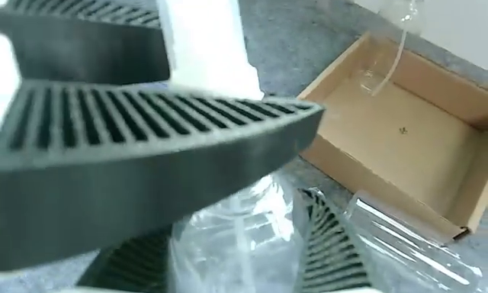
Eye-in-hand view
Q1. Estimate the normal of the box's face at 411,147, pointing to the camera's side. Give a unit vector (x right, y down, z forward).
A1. x=0.08, y=-0.58, z=-0.81

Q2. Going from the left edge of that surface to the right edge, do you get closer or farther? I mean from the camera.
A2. farther

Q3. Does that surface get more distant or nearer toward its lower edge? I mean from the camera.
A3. nearer

